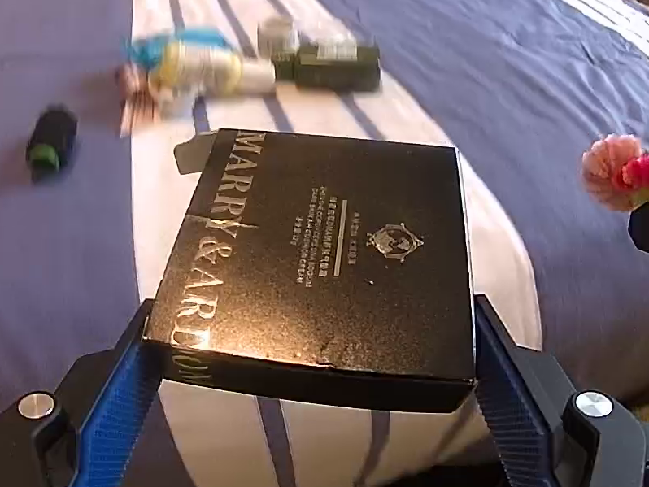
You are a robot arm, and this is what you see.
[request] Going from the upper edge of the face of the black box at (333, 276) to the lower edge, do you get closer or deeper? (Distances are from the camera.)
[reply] closer
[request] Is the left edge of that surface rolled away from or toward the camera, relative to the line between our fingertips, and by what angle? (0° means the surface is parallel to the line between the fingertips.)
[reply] 2° toward
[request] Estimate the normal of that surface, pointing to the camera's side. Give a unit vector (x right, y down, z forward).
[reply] x=0.06, y=-0.57, z=-0.82
